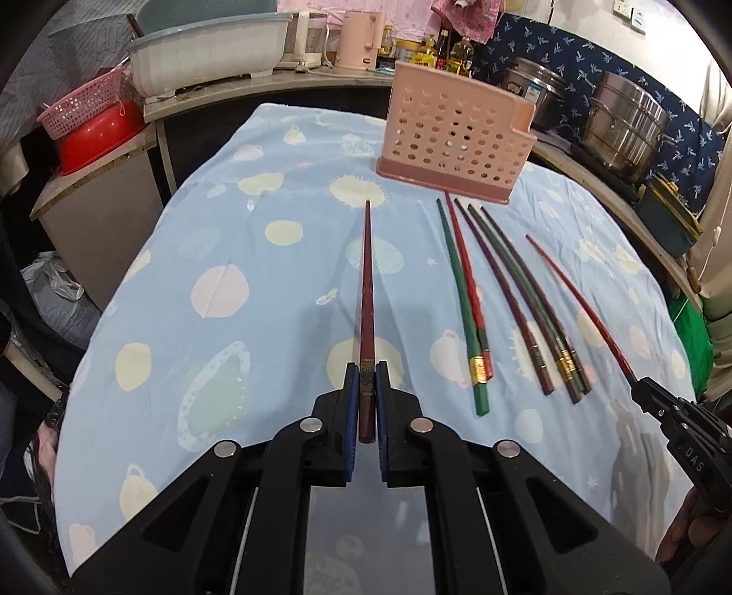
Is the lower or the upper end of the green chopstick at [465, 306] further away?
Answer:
Upper
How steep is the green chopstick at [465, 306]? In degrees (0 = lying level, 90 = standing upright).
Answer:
1°
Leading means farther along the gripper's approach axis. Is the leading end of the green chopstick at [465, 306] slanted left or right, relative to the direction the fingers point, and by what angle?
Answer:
Right by 4°
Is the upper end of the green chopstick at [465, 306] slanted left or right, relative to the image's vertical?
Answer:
Left
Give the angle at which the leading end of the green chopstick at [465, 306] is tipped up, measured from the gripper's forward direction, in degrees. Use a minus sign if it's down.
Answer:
34
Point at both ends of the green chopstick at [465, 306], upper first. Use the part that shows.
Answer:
[437, 198] and [483, 416]
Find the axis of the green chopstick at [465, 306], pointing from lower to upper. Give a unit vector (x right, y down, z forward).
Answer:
x=0.05, y=-0.76, z=0.65
